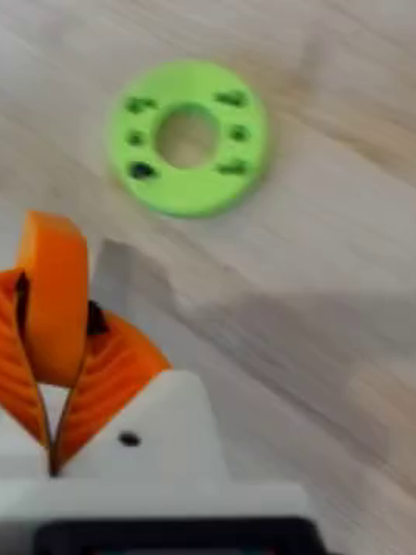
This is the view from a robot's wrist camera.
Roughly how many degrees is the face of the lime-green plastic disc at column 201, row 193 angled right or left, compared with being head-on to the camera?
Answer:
0 degrees
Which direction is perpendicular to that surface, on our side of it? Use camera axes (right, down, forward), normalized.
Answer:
(0.02, -0.04, -1.00)
